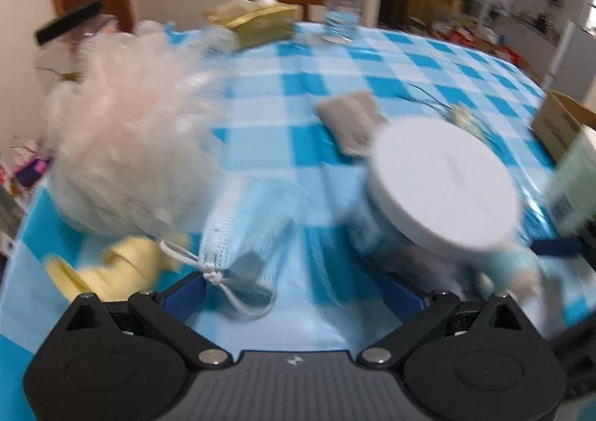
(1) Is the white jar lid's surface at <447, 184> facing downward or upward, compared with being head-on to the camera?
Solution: up
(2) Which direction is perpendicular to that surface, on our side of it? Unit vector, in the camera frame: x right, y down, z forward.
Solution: (0.06, -0.56, -0.83)
